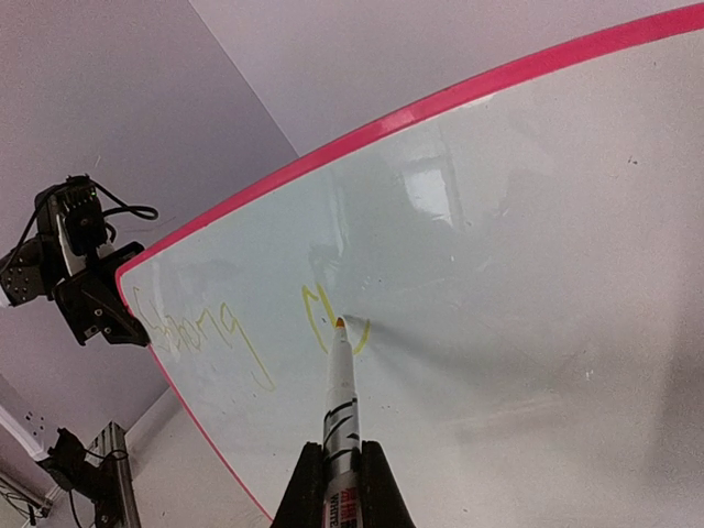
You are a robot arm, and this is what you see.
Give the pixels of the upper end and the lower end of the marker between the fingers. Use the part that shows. (340, 318) and (341, 527)
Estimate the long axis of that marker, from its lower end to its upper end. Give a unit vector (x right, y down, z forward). (-0.03, -0.35, 0.94)
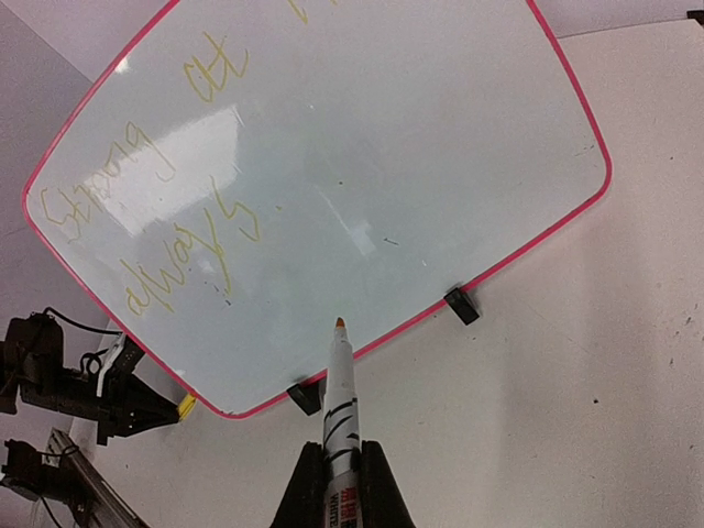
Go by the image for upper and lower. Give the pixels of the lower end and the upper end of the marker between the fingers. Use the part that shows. (340, 527) and (341, 318)
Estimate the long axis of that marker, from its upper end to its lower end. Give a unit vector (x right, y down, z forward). (0.02, 0.46, -0.89)
